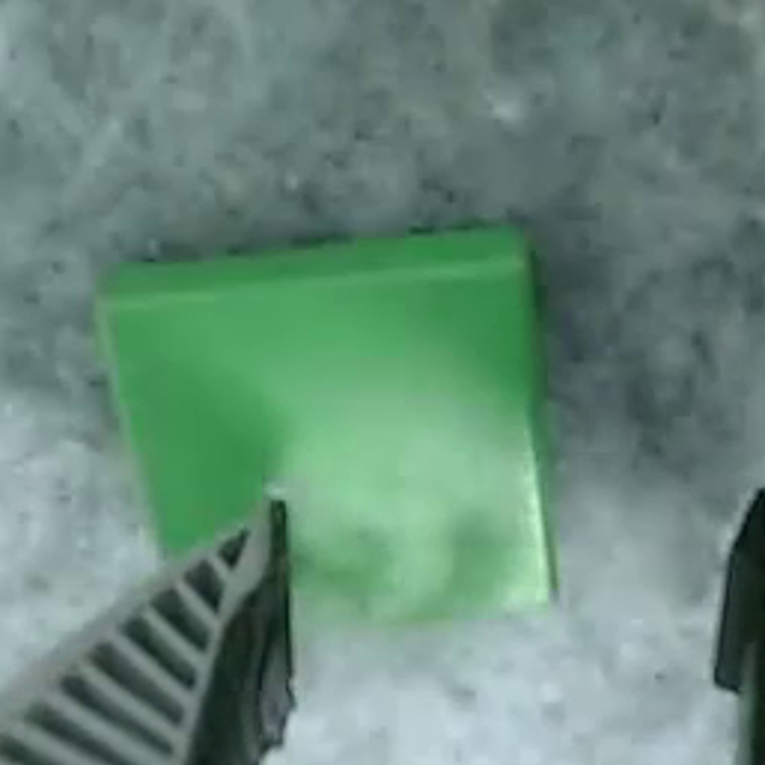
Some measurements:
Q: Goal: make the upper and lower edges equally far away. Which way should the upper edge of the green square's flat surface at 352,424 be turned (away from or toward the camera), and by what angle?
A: turn it 30 degrees away from the camera
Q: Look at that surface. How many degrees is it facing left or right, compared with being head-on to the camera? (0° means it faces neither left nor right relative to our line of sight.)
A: 3 degrees left
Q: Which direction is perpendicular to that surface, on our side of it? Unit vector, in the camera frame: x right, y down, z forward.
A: (-0.03, 0.47, -0.88)
